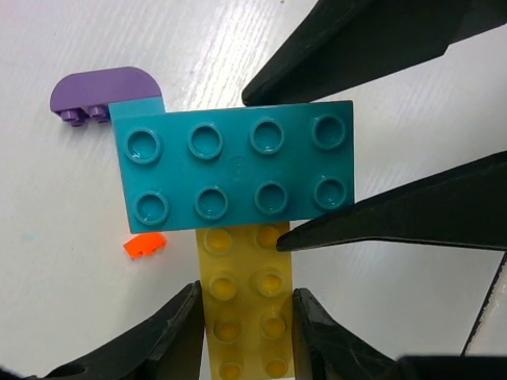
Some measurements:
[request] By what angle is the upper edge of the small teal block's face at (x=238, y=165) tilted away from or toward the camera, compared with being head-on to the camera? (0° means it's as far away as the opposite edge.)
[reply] toward by 3°
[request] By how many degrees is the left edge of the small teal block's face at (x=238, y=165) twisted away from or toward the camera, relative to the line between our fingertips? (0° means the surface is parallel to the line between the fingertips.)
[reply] toward by 6°
